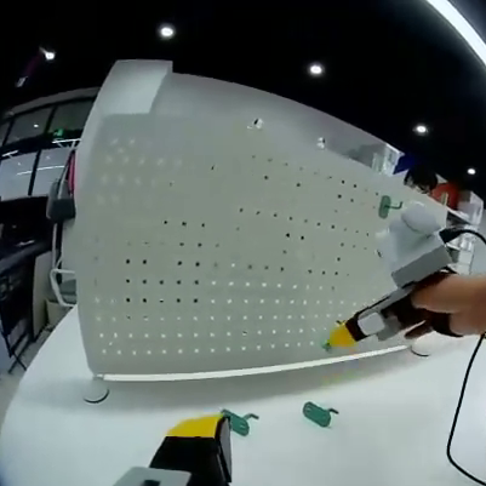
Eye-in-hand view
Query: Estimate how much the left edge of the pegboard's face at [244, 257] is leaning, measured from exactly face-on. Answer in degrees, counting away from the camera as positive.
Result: -14
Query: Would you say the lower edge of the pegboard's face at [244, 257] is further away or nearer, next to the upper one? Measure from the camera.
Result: further away
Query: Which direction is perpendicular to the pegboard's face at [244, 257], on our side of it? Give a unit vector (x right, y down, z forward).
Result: (0.23, 0.11, -0.97)
